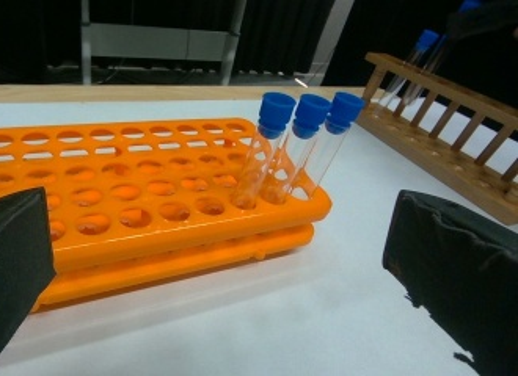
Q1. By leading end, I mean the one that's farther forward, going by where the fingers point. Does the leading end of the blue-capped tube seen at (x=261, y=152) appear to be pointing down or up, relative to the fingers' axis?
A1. down

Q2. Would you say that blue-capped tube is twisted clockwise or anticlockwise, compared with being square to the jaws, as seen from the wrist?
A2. clockwise

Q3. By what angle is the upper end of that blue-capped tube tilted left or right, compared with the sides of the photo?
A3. 20° right

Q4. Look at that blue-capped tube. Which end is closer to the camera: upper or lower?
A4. upper

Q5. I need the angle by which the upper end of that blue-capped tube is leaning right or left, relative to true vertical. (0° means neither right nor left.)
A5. 1° right

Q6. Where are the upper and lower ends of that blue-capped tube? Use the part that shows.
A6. (x=283, y=93) and (x=240, y=208)

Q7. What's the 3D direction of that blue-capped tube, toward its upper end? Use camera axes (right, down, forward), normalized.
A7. (0.29, -0.73, -0.63)

